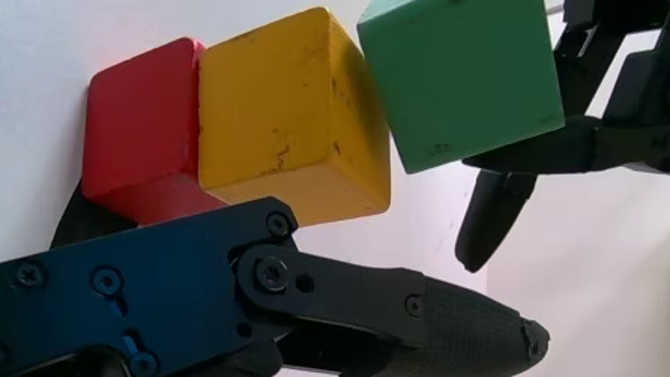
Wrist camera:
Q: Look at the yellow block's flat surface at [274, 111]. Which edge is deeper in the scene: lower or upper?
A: the upper edge
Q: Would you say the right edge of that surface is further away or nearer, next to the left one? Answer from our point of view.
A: nearer
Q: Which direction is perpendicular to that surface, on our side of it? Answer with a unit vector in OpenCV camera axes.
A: (-0.39, -0.32, -0.86)
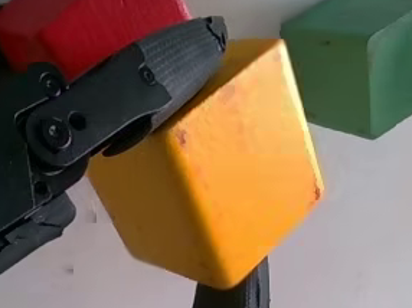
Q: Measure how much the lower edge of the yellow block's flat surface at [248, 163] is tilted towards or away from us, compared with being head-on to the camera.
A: 7 degrees away from us
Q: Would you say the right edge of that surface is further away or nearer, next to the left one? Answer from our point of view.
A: further away
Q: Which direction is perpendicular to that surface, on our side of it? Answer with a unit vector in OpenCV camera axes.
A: (0.66, 0.07, -0.75)
